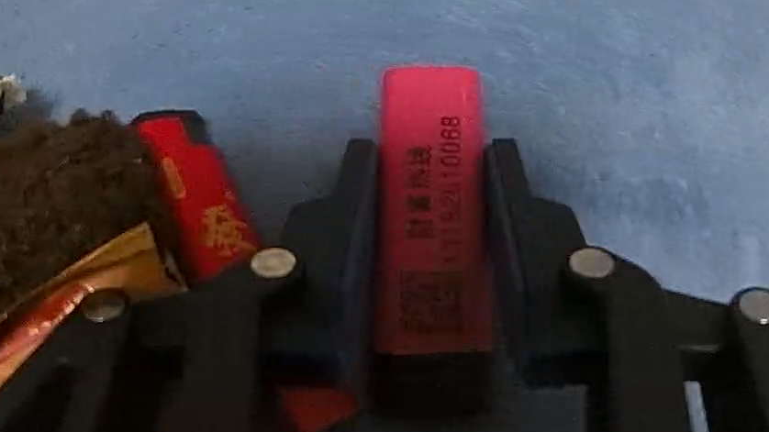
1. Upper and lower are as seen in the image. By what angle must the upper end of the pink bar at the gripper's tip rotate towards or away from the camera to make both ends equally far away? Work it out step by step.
Ends: upper (x=431, y=66); lower (x=433, y=415)
Axis, lower to upper (right, down, forward): (0.03, -0.96, 0.29)
Result: Turn it towards the camera by 16°
